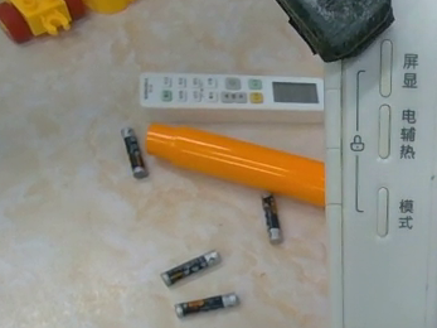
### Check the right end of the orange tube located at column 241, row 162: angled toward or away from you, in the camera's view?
Toward

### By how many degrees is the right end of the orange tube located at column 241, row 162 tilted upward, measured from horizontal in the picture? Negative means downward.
-15

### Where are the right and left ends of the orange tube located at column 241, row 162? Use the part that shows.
column 329, row 185 and column 145, row 137

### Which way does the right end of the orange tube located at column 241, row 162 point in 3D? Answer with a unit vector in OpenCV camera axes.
x=0.94, y=0.22, z=-0.24

